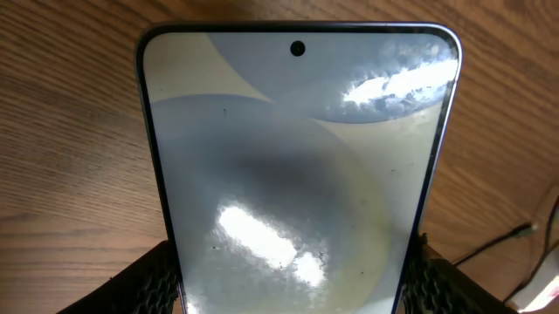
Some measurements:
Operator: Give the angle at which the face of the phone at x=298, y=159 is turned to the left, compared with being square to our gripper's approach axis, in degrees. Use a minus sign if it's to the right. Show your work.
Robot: Normal (right, down, forward): x=-0.01, y=0.38, z=-0.92
Fingers: x=0.01, y=-0.44, z=0.90
Result: 0
